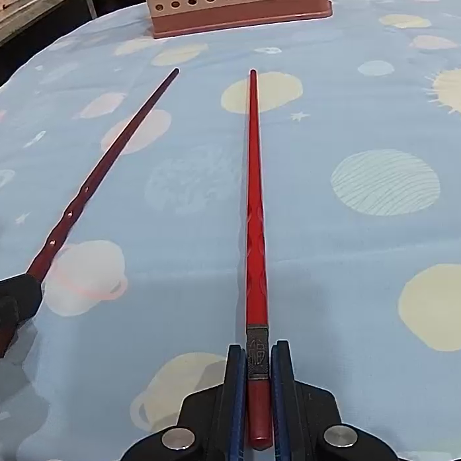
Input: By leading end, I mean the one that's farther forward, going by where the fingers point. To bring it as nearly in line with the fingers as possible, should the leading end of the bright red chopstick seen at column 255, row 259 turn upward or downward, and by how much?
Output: Turn it 32° down.
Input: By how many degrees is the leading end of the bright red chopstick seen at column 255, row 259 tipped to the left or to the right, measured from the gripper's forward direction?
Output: 1° left.
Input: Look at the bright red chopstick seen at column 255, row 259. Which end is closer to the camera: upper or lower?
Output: Lower.
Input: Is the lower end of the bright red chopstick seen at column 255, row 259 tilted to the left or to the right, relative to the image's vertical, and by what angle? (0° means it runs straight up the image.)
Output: 1° right.
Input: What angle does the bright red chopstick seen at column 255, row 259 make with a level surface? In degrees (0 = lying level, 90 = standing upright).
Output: 2°.
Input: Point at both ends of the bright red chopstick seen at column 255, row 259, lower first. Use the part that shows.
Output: column 259, row 450 and column 252, row 69
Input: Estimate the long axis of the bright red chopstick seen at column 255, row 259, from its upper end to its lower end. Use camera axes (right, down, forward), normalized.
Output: [-0.03, 0.69, -0.73]
